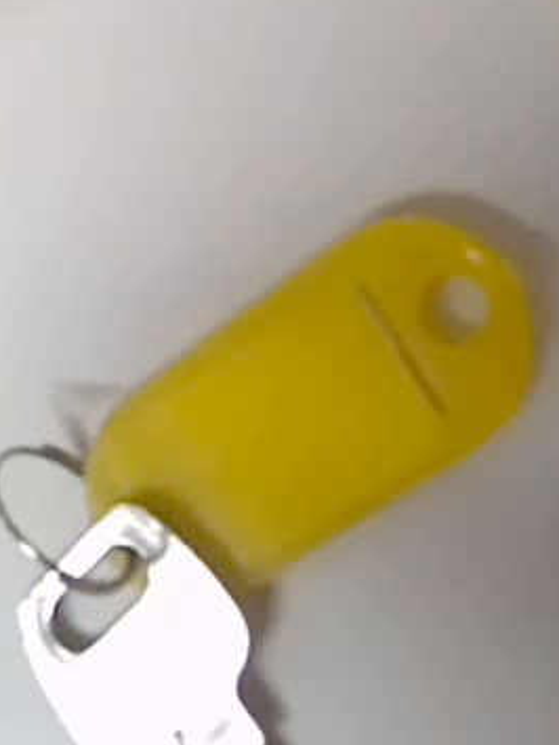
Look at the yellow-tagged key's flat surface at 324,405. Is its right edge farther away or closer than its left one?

closer

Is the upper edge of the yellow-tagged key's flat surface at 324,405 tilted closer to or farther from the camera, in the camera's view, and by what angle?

closer by 6 deg

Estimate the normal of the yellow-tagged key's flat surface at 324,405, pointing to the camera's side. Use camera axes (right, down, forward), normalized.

(-0.25, 0.09, -0.97)

